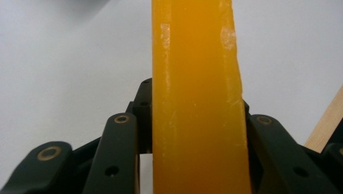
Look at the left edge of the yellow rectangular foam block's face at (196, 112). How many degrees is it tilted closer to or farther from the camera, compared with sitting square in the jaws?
closer to the camera by 1 deg
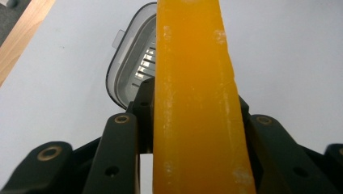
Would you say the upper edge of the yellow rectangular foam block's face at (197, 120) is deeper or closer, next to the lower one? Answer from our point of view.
deeper
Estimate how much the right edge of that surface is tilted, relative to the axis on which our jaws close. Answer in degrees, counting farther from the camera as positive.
0
